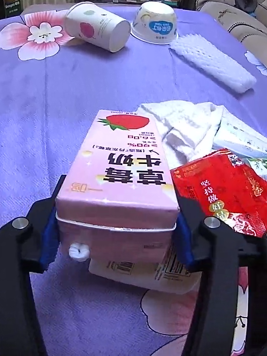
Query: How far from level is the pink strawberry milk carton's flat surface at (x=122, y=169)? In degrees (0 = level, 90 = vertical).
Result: 27°
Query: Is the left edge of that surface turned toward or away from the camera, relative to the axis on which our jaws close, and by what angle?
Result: 2° toward the camera
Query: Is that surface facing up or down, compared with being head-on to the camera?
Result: up
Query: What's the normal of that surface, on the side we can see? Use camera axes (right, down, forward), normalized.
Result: [0.09, -0.82, -0.57]
